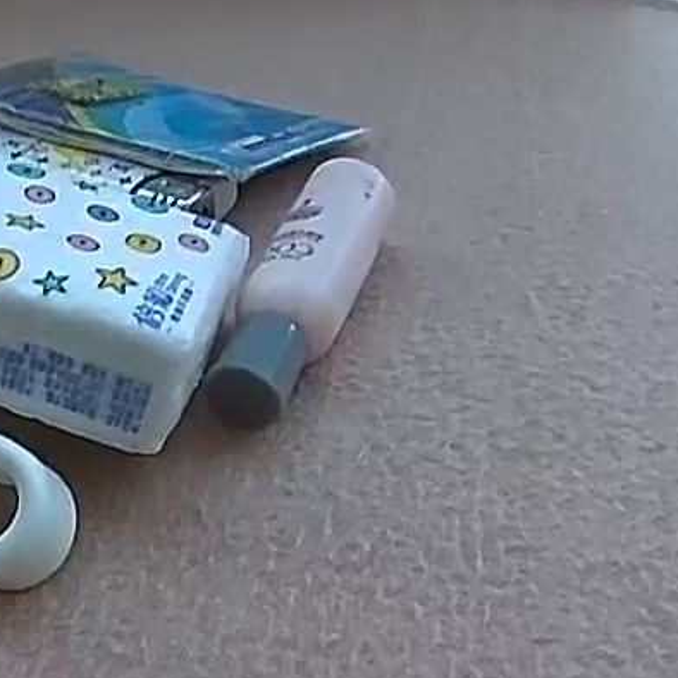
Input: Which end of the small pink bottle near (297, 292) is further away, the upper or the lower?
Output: the upper end
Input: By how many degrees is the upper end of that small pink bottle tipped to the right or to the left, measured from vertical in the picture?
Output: 26° to the right
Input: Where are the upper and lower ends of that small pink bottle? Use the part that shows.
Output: (361, 159) and (232, 425)
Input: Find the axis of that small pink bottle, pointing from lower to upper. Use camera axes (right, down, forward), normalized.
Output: [0.30, -0.68, 0.67]
